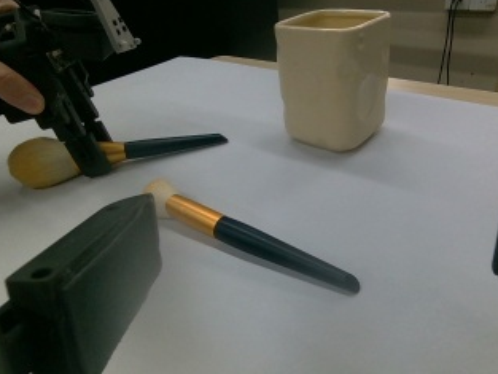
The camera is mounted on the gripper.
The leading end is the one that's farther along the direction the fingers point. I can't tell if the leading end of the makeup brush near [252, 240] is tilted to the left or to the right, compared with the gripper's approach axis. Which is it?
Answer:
Left.
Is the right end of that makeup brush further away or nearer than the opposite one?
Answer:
Nearer.
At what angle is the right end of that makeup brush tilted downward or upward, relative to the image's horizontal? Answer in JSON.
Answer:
{"direction": "down", "degrees": 23}
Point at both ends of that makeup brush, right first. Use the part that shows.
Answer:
[360, 287] and [143, 193]
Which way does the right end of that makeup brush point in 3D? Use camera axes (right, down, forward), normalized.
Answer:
[0.82, 0.30, -0.50]
